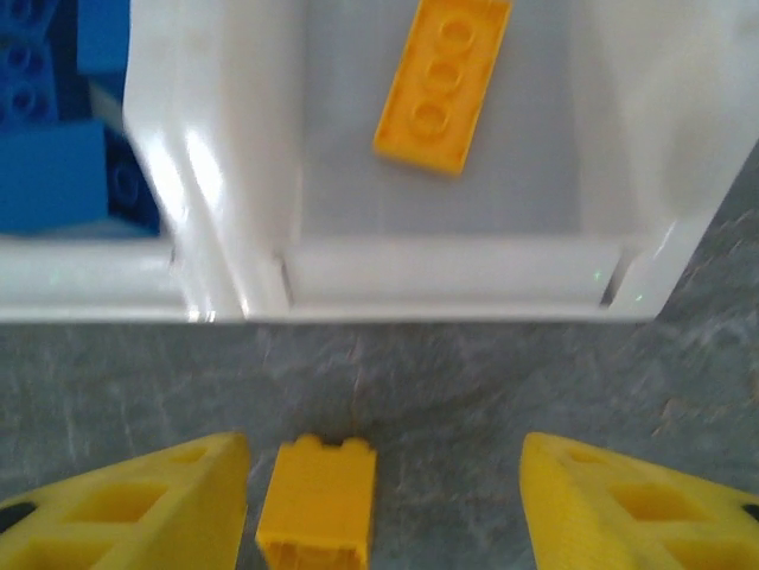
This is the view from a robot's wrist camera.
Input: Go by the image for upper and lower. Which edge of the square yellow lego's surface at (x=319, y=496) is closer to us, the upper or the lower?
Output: the lower edge
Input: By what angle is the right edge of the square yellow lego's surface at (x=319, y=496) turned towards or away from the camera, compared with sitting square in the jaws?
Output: 1 degree towards the camera
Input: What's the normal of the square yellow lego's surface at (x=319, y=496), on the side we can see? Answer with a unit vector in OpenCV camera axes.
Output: x=-0.03, y=-0.75, z=-0.67
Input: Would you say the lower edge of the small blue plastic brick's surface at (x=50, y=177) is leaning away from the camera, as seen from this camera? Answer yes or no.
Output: no
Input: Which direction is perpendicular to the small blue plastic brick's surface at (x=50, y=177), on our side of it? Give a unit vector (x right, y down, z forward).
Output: x=-0.05, y=-0.08, z=-1.00
